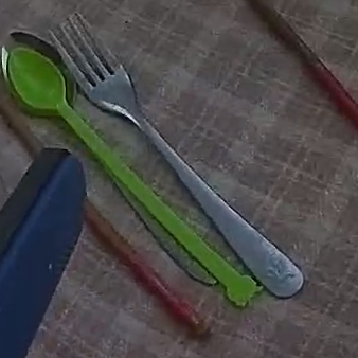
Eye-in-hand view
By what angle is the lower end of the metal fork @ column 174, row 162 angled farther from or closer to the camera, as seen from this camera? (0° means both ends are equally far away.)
27° closer
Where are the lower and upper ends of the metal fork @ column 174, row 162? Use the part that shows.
column 296, row 291 and column 58, row 25
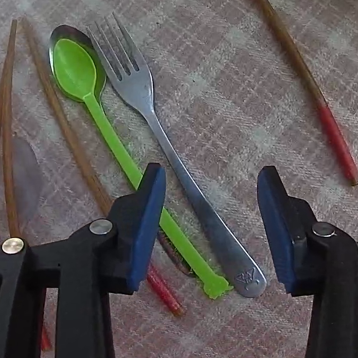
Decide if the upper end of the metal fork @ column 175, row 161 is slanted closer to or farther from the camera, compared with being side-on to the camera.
farther
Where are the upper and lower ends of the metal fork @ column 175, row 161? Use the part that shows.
column 103, row 19 and column 257, row 296
